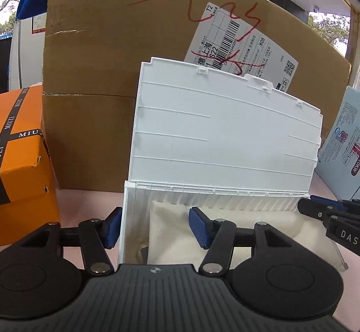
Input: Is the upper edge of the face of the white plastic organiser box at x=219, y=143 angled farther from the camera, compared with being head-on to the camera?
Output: no
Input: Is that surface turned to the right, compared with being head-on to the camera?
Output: yes
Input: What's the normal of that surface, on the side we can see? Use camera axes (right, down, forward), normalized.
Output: (0.21, 0.27, -0.94)
